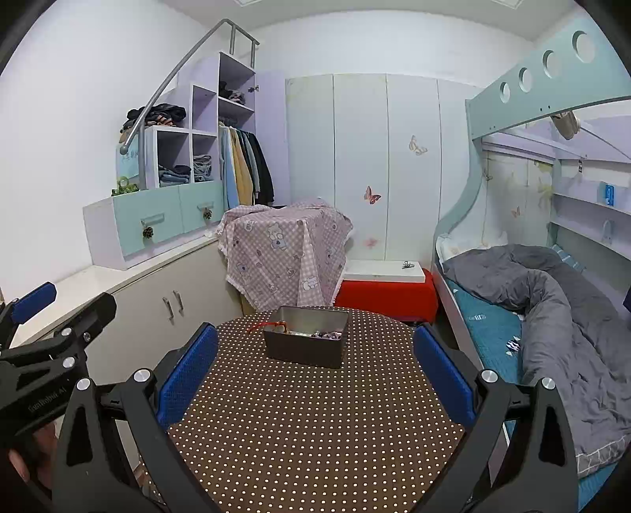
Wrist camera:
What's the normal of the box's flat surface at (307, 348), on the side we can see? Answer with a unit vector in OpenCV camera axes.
[-0.26, 0.31, -0.91]

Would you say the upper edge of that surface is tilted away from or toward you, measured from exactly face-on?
toward

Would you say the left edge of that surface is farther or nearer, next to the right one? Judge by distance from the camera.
farther

